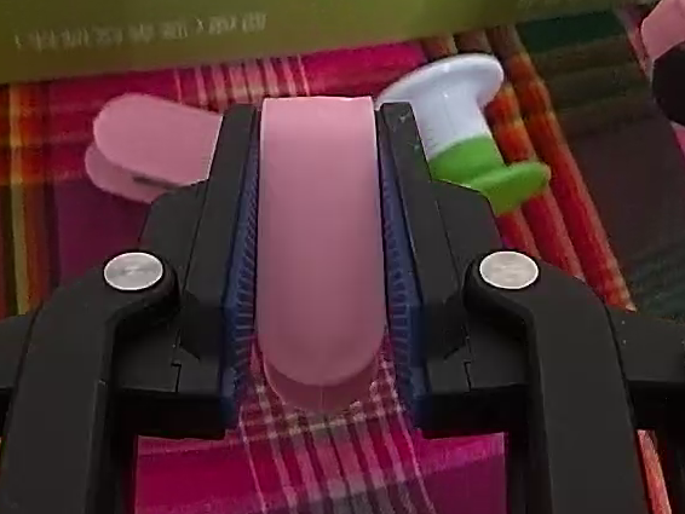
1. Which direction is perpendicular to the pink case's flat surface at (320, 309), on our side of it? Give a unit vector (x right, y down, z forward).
x=0.05, y=-0.08, z=-1.00
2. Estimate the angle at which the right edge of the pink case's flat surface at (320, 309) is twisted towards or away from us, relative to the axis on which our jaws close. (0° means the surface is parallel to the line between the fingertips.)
0°
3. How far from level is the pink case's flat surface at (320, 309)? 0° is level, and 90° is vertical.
17°
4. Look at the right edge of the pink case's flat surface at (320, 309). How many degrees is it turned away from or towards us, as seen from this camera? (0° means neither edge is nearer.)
1° away
